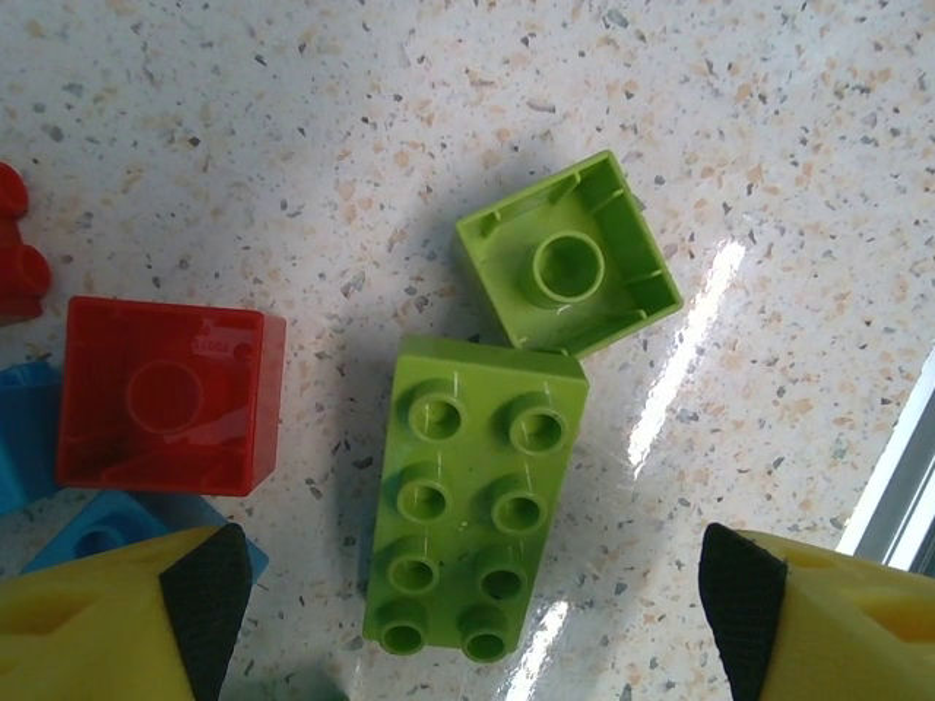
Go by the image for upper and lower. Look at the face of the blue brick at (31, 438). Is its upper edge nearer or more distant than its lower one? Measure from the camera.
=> More distant
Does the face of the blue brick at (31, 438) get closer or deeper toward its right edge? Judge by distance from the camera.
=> Deeper
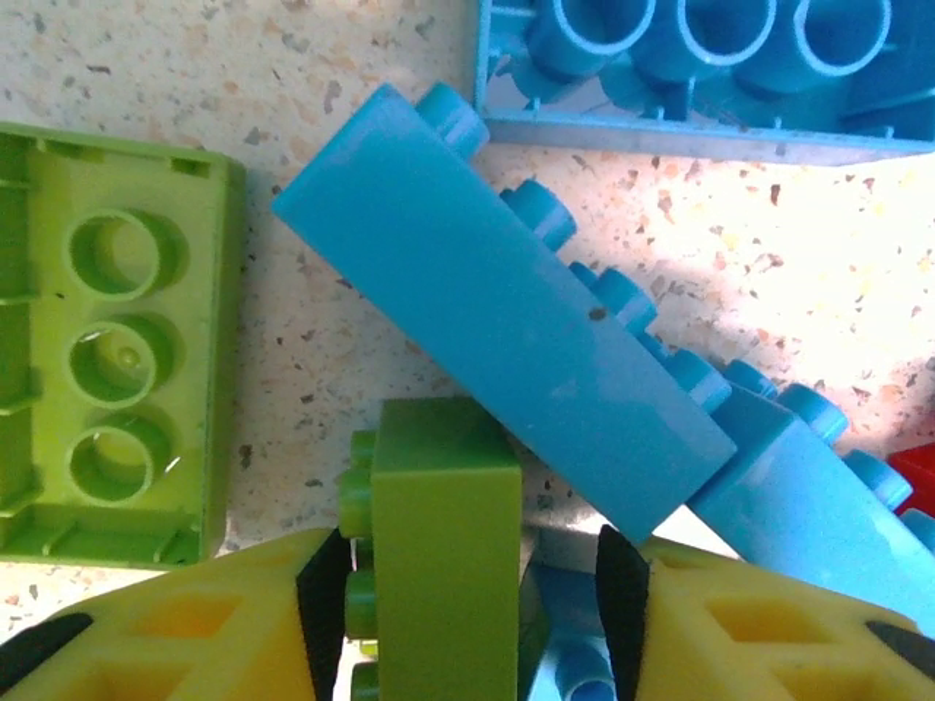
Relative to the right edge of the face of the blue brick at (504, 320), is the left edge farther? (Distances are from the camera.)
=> No
